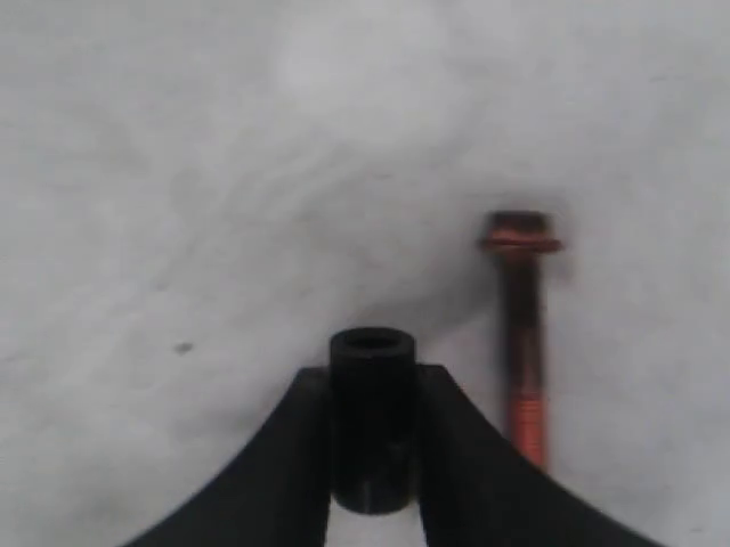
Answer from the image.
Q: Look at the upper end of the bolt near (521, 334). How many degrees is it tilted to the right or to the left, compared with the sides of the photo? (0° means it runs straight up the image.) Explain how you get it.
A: Ends: upper (517, 210); lower (526, 468)
Result: To the left by 2°
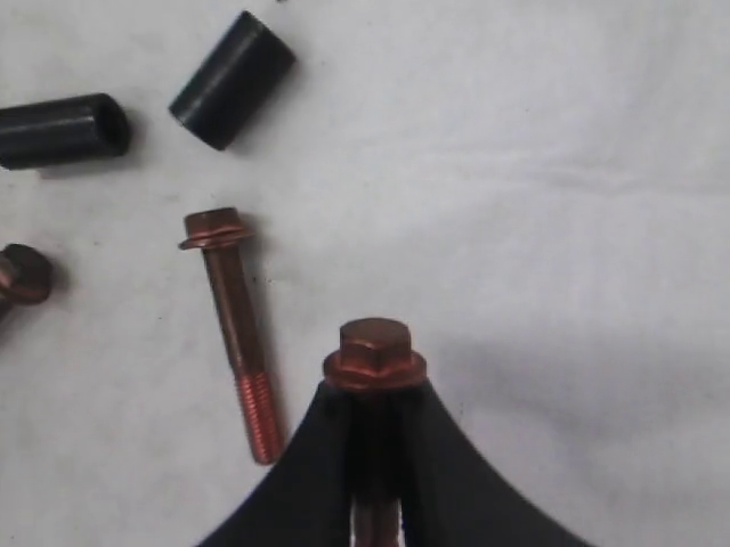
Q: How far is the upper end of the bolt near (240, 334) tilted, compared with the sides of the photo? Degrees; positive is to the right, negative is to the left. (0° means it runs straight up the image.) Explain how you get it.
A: Ends: upper (212, 210); lower (269, 464)
Result: -13
